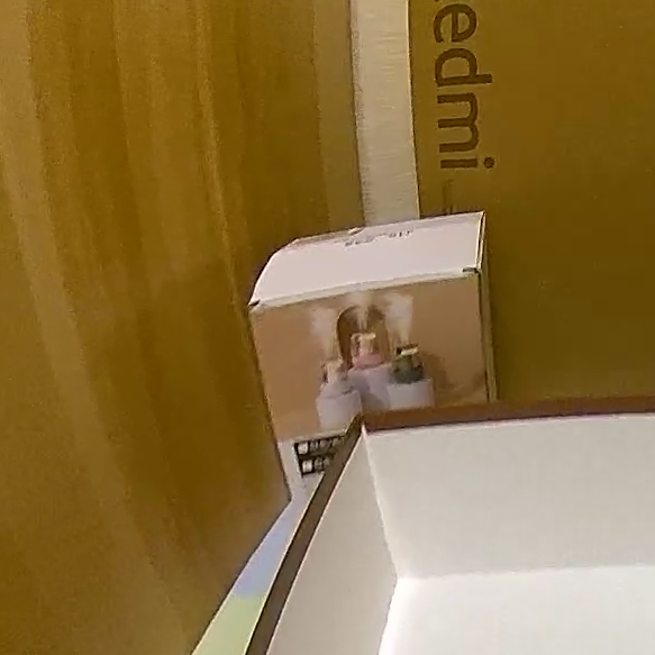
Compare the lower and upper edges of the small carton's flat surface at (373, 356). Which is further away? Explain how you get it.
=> Normal (right, down, forward): x=-0.17, y=0.37, z=-0.91
Result: the lower edge
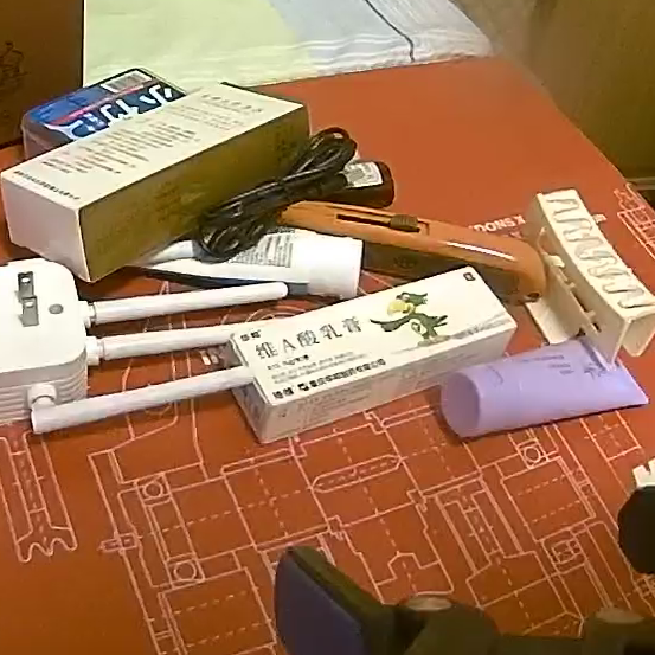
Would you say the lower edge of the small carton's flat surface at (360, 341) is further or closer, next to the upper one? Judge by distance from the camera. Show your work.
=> Normal (right, down, forward): x=0.21, y=-0.63, z=-0.75
Result: closer
